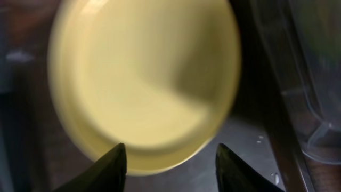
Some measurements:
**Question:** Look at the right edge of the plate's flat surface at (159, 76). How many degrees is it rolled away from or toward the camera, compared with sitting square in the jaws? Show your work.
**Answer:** Normal (right, down, forward): (-0.42, 0.05, -0.91)
Line between the fingertips: (1.00, 0.01, 0.00)
Result: Toward the camera by 25 degrees

